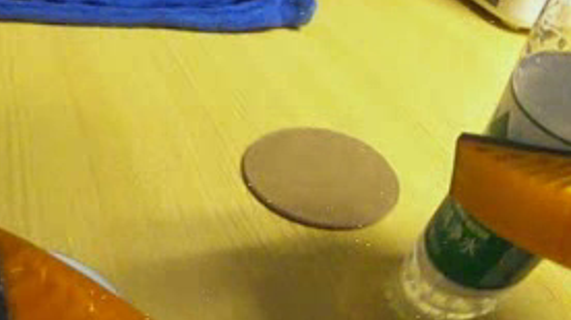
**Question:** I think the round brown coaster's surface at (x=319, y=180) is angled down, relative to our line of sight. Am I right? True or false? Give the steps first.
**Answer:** Normal (right, down, forward): (0.32, -0.75, -0.59)
Result: false

